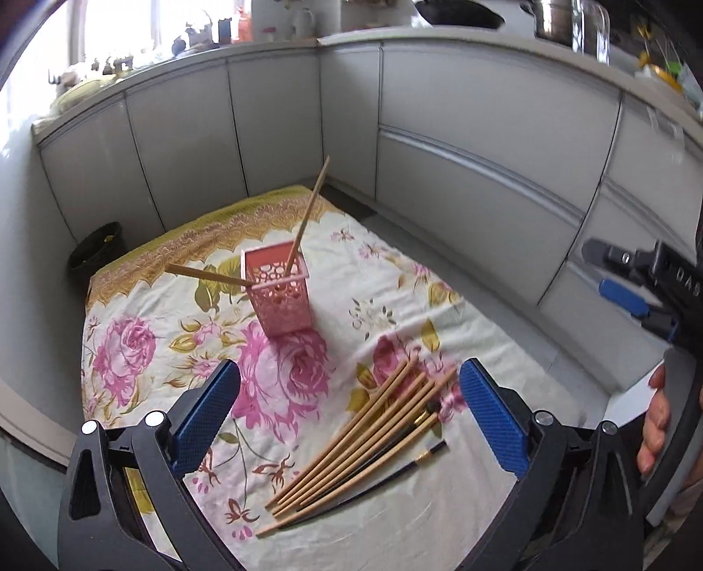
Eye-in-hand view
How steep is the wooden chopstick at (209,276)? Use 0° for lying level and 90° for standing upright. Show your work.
Ends: left (165,267); right (254,285)
Axis, right to left (right, down, forward): (-0.31, -0.12, -0.94)
Up: (-0.01, -0.70, -0.71)
Result: 49 deg

